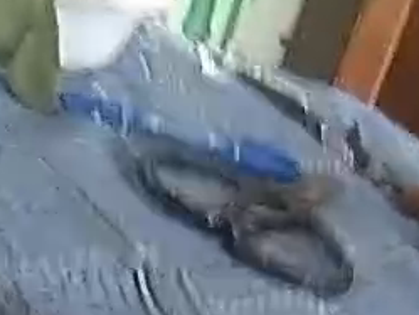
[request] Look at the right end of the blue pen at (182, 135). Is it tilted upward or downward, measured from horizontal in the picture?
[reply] downward
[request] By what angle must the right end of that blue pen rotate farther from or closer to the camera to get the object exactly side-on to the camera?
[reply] turn it 31° closer to the camera
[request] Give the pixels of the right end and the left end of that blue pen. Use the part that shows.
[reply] (303, 178) and (60, 99)
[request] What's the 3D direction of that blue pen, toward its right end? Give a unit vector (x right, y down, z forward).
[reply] (0.82, 0.22, 0.53)
